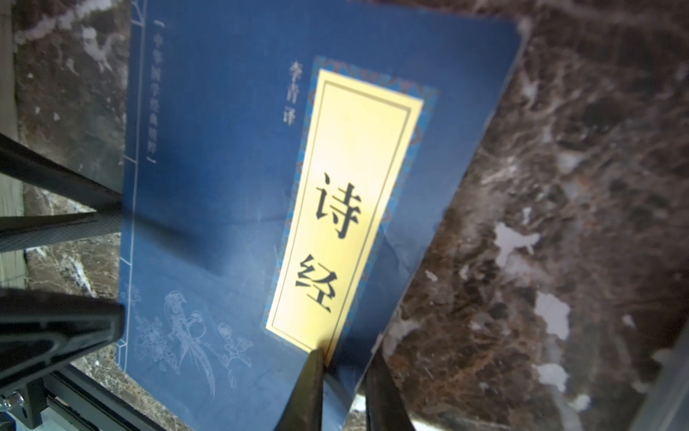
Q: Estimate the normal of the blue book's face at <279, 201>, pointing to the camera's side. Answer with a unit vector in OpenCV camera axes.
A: [-0.30, 0.18, -0.94]
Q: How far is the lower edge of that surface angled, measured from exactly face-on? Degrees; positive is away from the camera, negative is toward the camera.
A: 10
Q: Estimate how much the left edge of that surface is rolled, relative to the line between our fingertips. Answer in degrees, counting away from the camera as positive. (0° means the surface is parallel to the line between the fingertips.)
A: 19
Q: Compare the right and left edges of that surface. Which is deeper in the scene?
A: left
